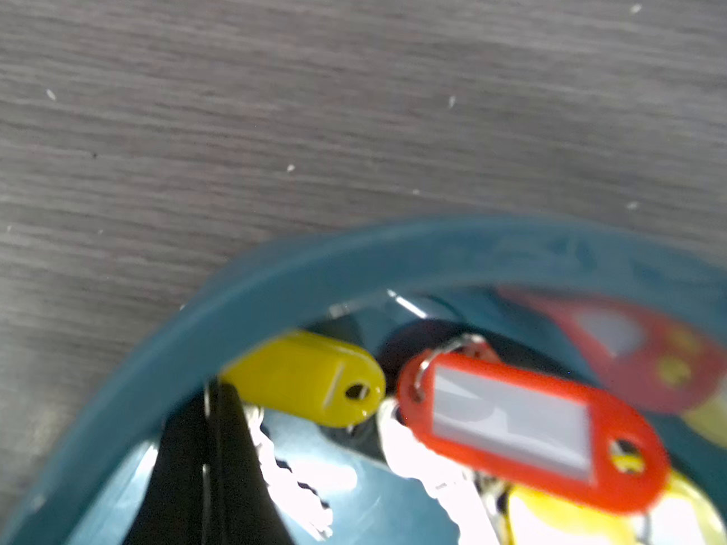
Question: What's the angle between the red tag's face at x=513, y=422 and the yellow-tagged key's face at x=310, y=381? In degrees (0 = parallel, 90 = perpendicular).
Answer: 24°

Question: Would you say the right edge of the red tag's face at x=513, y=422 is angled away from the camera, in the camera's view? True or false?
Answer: True

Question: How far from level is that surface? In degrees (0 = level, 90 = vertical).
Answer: 19°

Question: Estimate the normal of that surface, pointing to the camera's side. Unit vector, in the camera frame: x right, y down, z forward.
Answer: (0.33, -0.10, -0.94)

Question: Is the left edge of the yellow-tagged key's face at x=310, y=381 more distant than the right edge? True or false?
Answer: False

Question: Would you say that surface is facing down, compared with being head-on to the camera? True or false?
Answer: True

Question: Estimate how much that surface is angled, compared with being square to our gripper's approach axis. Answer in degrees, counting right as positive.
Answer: 1

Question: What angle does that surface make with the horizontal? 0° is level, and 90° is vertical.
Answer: 4°

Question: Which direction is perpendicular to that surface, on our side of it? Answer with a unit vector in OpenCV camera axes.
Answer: (0.40, 0.30, -0.87)

